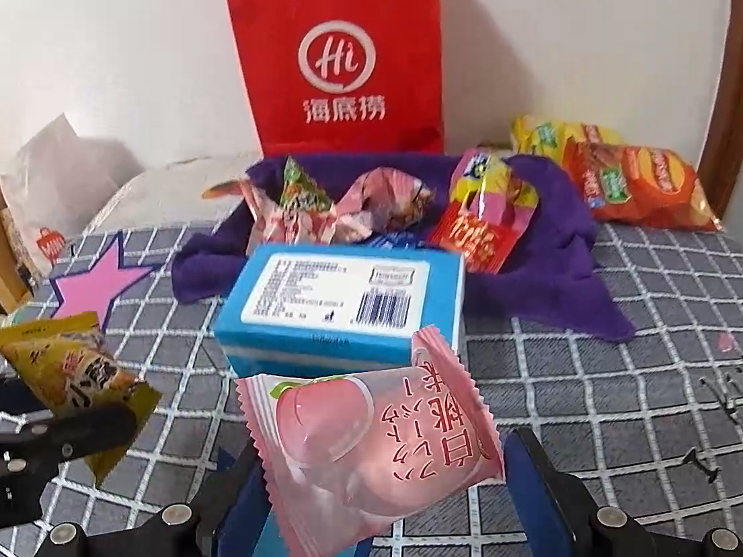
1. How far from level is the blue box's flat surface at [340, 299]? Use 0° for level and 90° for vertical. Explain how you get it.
Normal (right, down, forward): x=-0.10, y=-0.71, z=-0.69
Up: x=-0.09, y=-0.75, z=-0.65
Result: 3 deg
